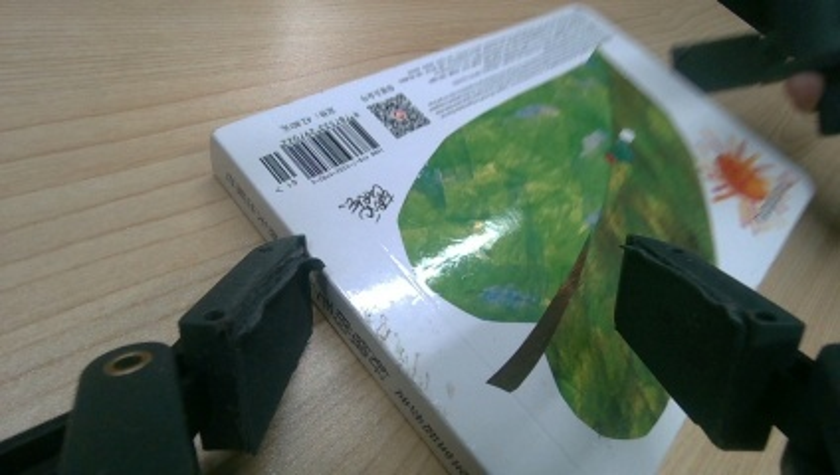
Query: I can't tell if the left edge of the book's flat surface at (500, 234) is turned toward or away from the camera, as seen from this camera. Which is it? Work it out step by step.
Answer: Normal (right, down, forward): [0.23, -0.47, -0.85]
Result: Toward
